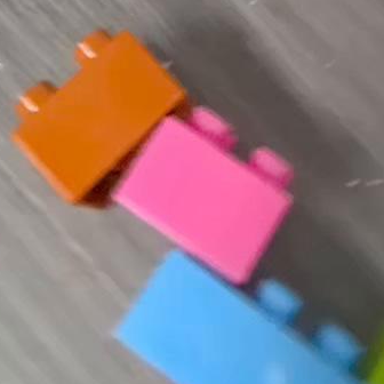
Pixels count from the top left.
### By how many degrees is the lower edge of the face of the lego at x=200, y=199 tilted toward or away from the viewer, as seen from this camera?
toward by 4 degrees

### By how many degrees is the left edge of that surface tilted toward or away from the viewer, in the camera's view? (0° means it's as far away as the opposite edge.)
away by 7 degrees

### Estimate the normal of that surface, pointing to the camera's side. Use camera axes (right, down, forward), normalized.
[-0.13, -0.08, -0.99]

